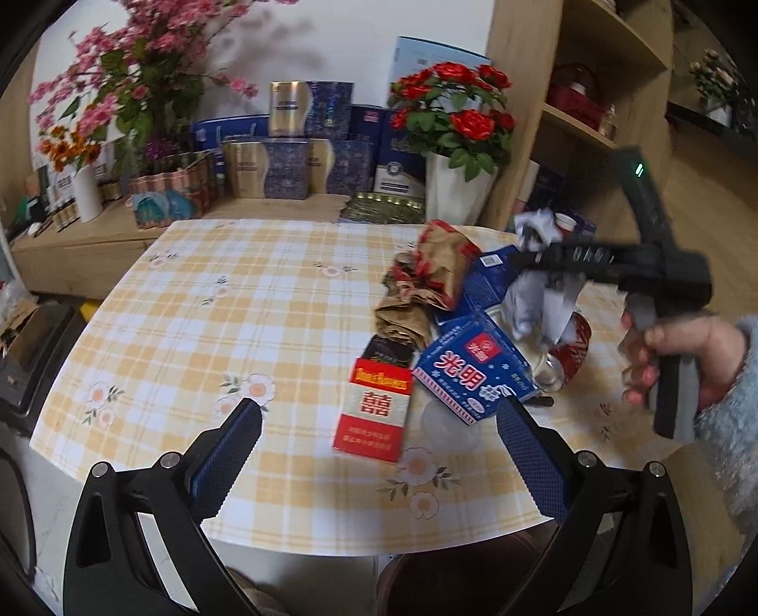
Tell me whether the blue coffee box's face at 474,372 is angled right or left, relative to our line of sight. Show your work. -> Normal (right, down, forward): [-0.41, 0.37, -0.83]
Result: left
